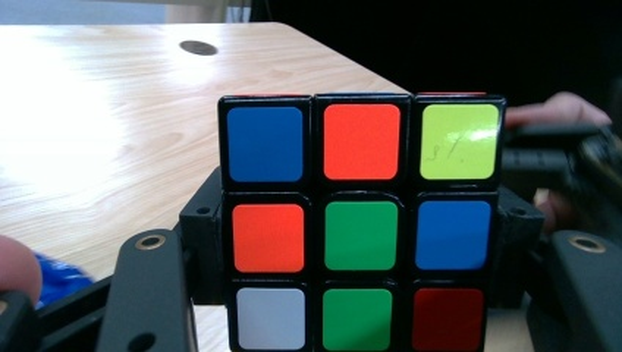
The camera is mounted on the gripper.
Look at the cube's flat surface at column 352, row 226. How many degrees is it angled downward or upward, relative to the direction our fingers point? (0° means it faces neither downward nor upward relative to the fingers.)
11 degrees upward.

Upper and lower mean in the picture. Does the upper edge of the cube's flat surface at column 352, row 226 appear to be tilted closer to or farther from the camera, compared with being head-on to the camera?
Closer to the camera.

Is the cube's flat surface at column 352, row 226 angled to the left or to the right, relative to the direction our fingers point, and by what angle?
5 degrees to the left.

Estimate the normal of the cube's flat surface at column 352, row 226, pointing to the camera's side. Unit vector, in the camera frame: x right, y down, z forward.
x=-0.08, y=0.12, z=-0.99

